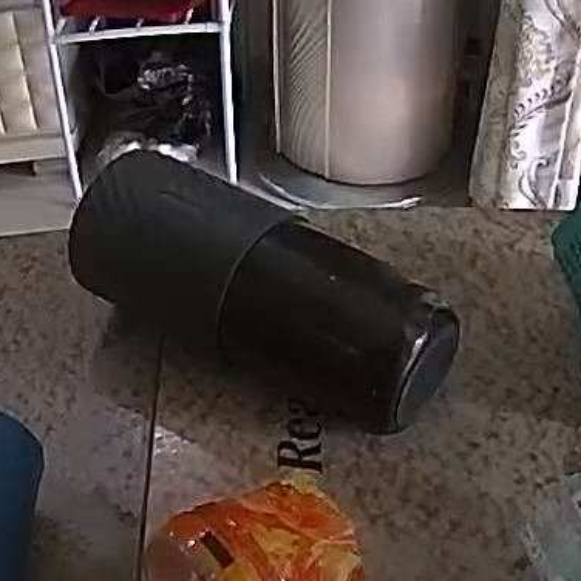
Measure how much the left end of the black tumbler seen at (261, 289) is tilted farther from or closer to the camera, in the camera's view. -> farther by 24 degrees
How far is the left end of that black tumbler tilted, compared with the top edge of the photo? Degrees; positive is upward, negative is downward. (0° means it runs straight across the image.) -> 27
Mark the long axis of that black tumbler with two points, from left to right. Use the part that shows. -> (79, 200) and (441, 383)
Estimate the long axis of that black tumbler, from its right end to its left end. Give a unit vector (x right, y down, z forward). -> [-0.83, -0.43, 0.37]
